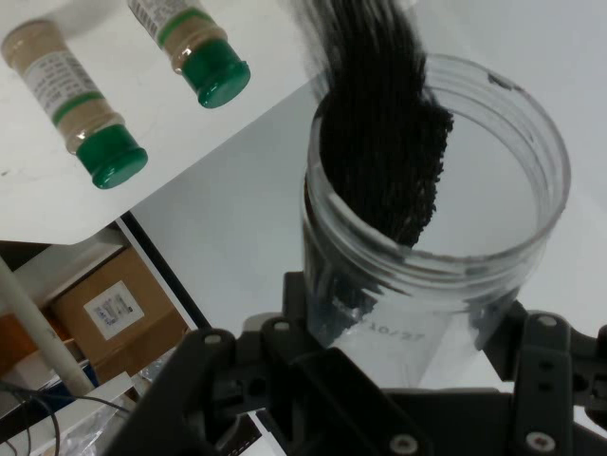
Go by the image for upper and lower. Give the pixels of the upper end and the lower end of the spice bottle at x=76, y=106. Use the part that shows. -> x=21, y=26 and x=127, y=179
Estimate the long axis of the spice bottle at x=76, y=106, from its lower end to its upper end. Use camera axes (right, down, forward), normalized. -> [-0.57, -0.82, 0.06]
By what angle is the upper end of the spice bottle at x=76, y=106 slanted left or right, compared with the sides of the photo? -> Left by 35°
